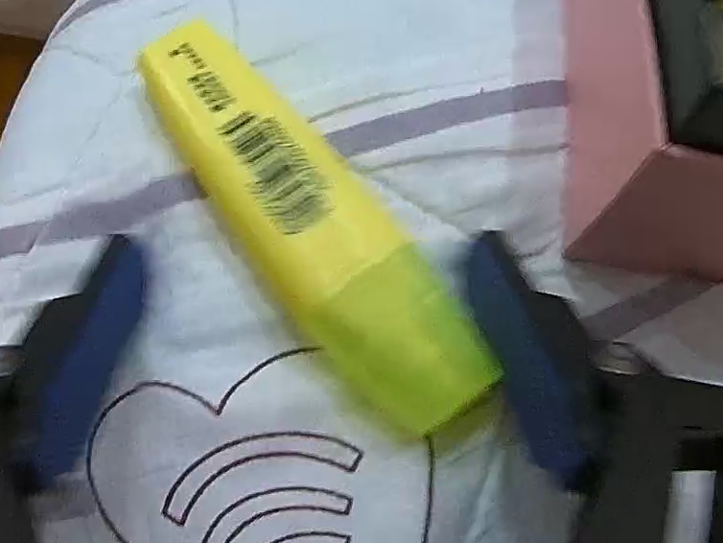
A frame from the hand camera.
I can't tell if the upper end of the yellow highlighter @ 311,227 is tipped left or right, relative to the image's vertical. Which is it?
Left.
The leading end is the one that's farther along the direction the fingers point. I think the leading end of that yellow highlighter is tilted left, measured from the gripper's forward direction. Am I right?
Yes.
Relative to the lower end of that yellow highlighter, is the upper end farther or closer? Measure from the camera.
Farther.
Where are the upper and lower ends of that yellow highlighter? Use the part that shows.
159,34 and 469,413
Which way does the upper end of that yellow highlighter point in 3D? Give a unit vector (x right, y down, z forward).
[-0.63, -0.75, 0.21]
